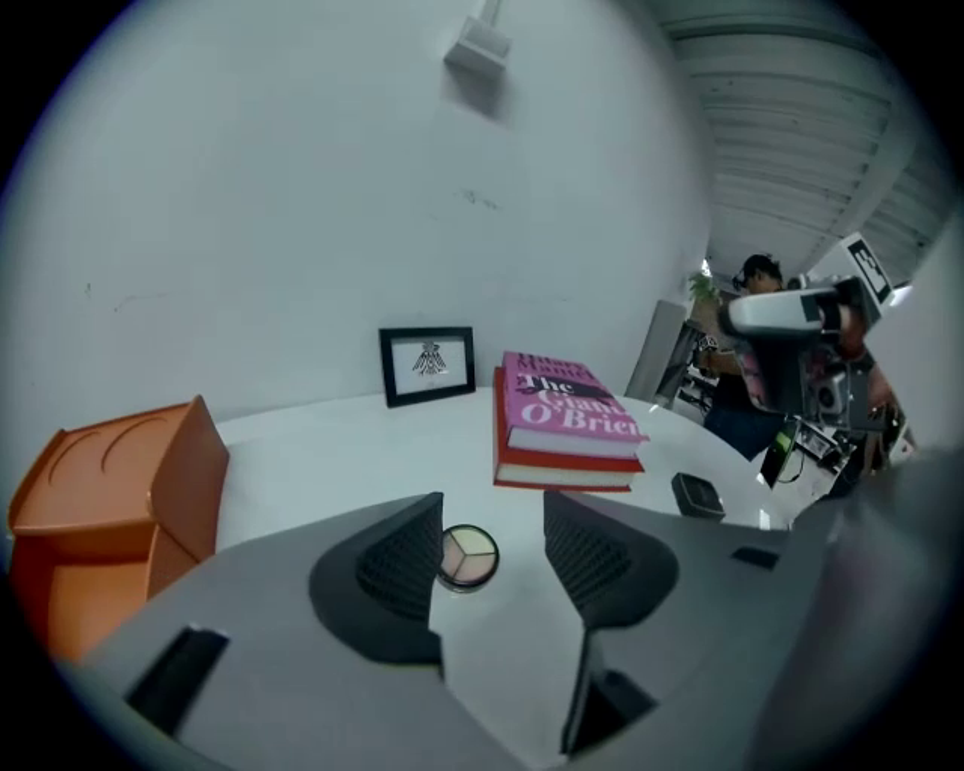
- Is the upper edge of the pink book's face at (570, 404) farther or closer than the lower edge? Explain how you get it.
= Normal (right, down, forward): [0.14, -0.88, -0.45]
Result: Farther
